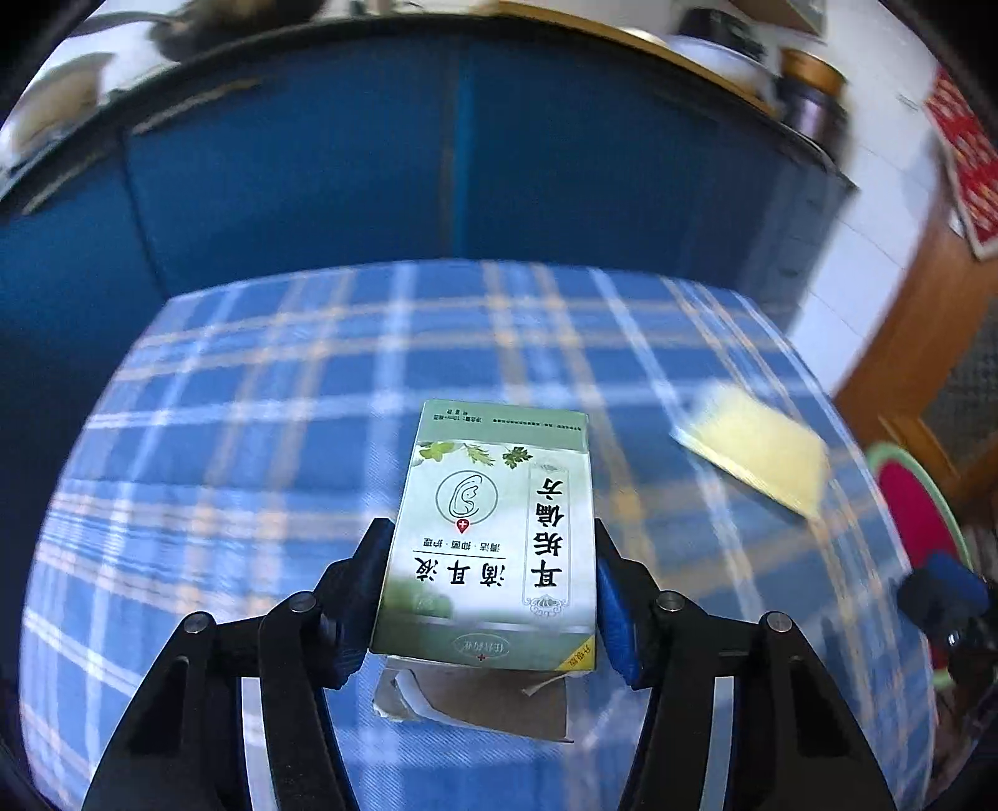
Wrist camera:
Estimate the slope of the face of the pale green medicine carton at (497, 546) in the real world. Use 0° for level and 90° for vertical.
2°

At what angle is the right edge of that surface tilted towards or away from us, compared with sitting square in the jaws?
0°

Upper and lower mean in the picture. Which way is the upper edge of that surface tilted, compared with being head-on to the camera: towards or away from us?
Away

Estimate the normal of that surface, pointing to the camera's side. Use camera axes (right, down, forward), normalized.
[0.03, -0.69, -0.73]

